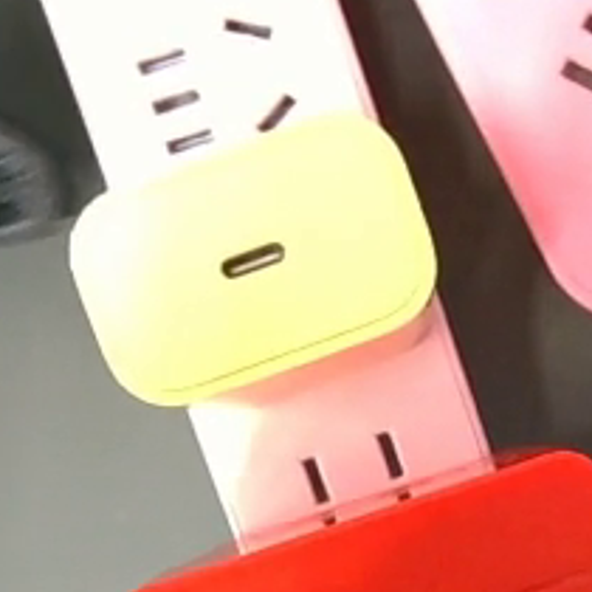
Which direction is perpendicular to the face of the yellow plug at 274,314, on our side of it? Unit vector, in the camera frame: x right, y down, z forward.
x=-0.24, y=-0.16, z=-0.96
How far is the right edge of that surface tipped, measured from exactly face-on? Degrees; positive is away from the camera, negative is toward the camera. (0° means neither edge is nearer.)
-15
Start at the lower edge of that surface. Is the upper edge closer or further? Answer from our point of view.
Further.
